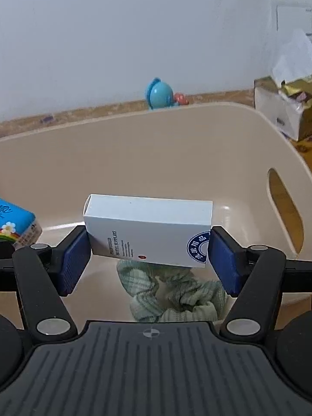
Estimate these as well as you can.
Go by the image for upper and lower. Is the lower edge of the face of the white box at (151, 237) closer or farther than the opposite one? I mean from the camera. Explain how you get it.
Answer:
Normal (right, down, forward): (-0.13, 0.60, -0.79)
Result: farther
